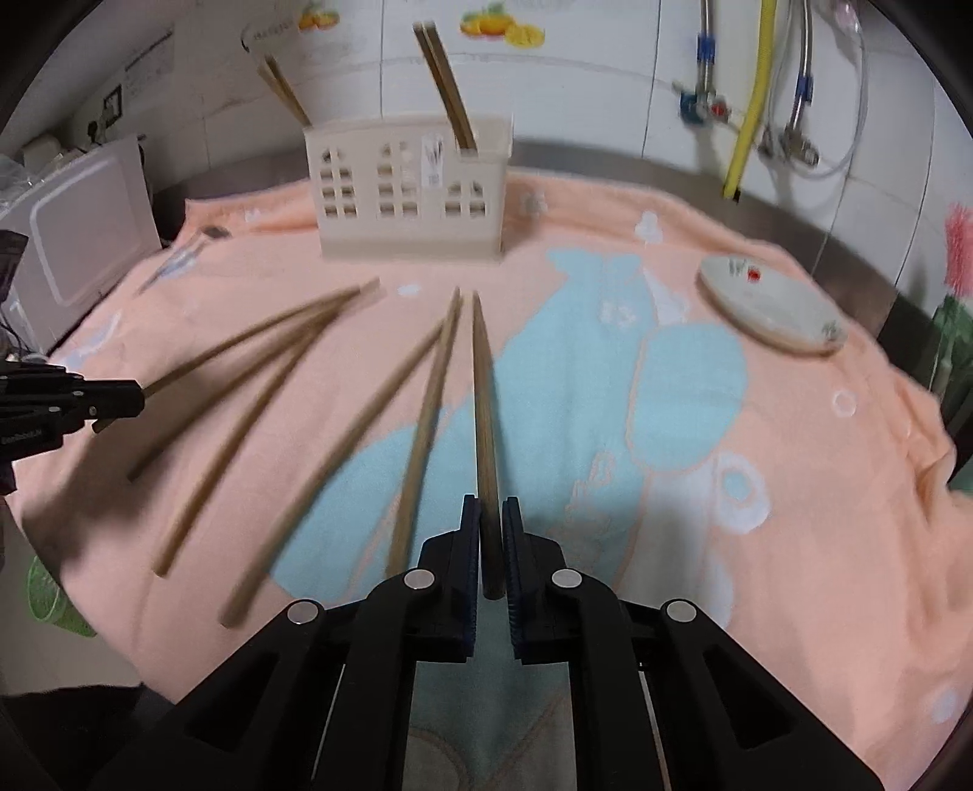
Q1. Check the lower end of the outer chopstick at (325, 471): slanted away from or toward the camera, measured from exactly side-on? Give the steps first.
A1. Ends: lower (223, 625); upper (443, 324)
Axis, upper to lower (right, down, forward): [-0.35, 0.63, -0.69]
Result: Toward.

